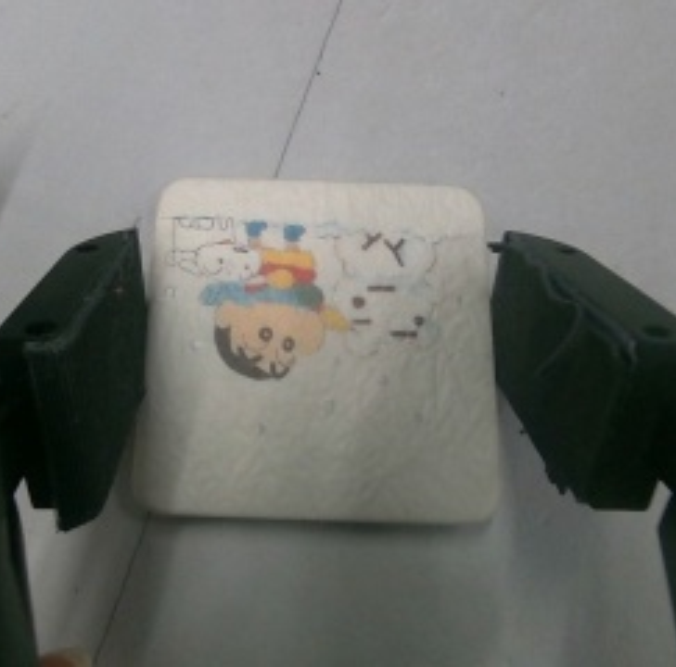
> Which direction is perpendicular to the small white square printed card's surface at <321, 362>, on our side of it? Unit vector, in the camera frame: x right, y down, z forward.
(0.10, -0.24, -0.97)
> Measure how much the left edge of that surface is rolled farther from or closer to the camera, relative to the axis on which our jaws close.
0°
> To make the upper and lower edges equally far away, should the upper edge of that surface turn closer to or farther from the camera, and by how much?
turn it 11° closer to the camera
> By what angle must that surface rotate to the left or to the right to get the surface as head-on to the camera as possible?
turn it 5° left
